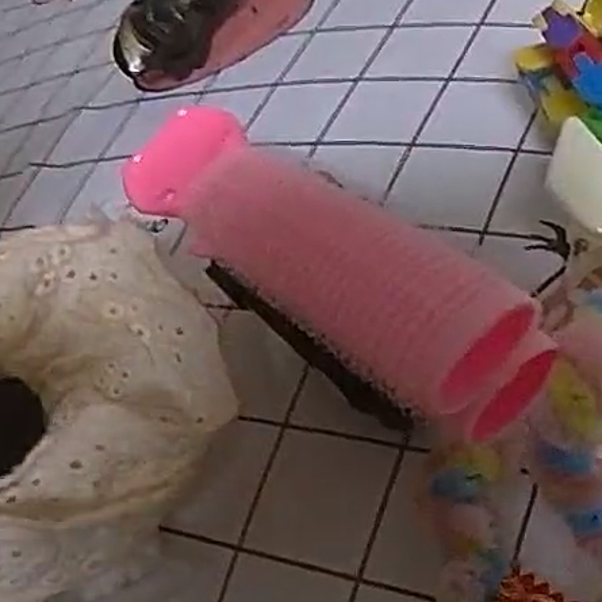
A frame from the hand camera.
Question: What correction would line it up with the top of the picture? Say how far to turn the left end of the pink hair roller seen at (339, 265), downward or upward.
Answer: turn it downward by 34°

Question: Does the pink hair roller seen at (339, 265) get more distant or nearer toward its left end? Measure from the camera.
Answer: more distant

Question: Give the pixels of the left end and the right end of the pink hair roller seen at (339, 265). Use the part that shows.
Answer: (142, 139) and (530, 404)

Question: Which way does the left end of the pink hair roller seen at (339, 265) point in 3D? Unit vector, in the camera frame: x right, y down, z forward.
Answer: (-0.51, -0.41, 0.76)

